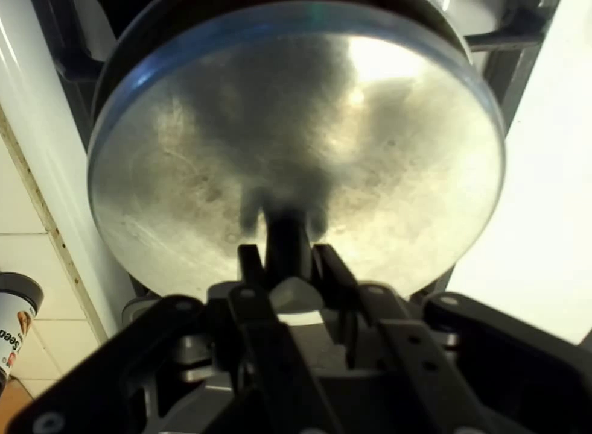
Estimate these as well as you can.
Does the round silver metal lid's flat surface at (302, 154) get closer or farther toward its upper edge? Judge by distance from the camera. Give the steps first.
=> Normal (right, down, forward): x=0.06, y=0.68, z=-0.73
Result: closer
